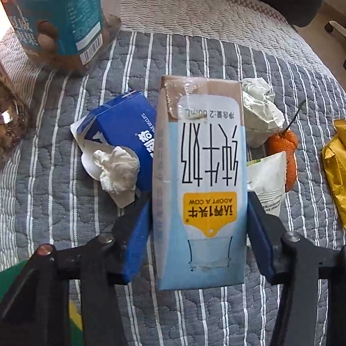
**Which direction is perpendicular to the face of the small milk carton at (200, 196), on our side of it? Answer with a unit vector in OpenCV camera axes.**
(0.05, -0.03, -1.00)

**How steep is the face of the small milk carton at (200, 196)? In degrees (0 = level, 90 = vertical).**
11 degrees

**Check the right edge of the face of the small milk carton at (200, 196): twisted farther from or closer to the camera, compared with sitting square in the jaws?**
Farther

